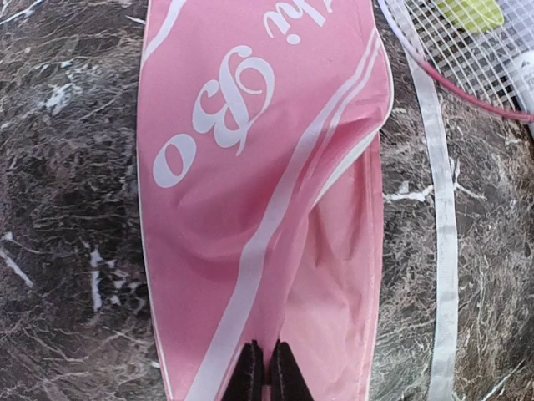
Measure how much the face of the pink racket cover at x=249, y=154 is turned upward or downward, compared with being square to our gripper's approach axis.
36° upward

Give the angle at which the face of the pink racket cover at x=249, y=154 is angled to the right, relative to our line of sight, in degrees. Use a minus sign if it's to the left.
6

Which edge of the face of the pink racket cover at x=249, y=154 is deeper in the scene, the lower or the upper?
the upper edge

